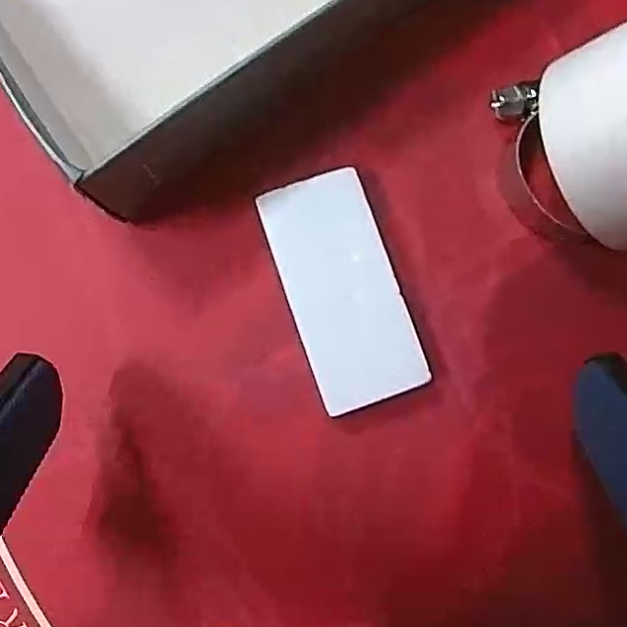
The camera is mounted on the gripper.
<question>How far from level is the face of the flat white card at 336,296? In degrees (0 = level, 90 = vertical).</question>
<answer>2°</answer>
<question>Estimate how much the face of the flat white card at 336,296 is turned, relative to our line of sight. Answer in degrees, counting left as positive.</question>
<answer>-3</answer>
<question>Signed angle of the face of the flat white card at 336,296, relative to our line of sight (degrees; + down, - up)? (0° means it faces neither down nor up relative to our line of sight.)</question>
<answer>-4</answer>
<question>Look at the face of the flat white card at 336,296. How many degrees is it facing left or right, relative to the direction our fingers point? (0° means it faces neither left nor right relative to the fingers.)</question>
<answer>0°</answer>
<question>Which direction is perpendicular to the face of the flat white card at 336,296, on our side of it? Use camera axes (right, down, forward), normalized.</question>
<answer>x=0.02, y=-0.04, z=-1.00</answer>
